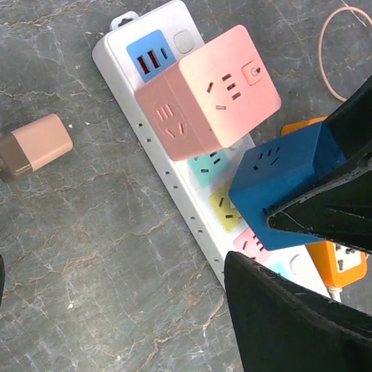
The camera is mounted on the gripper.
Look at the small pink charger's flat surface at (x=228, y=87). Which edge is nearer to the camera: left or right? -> the left edge
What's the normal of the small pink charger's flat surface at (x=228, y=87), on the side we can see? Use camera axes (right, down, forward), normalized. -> x=0.55, y=-0.05, z=-0.83
